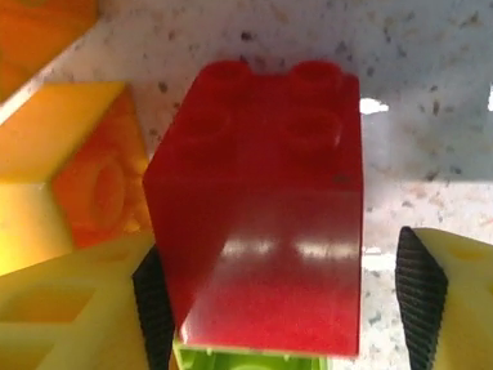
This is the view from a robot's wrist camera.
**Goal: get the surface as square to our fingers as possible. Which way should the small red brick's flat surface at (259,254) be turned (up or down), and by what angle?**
Turn it up by 1°.

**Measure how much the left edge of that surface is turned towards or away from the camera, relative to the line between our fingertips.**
Away from the camera by 5°.

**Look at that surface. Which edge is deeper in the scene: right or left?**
The left edge.

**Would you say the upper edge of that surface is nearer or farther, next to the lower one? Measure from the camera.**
Nearer.

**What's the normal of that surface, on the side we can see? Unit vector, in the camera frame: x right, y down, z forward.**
(-0.15, 0.65, -0.75)

